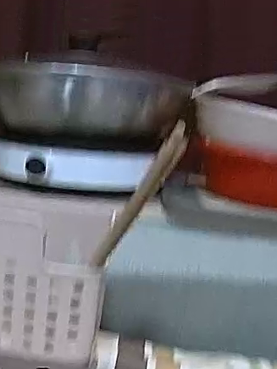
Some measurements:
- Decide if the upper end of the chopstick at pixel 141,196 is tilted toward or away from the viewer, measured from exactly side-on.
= toward
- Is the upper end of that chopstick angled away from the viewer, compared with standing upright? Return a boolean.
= false
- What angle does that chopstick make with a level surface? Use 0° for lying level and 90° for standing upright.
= 56 degrees
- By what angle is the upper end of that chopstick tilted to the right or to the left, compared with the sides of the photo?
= right by 35 degrees
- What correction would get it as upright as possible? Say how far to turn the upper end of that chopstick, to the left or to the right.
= turn it left by 27 degrees
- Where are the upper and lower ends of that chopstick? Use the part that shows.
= 190,125 and 92,266
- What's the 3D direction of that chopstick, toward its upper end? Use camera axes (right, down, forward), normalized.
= x=0.50, y=-0.73, z=-0.47
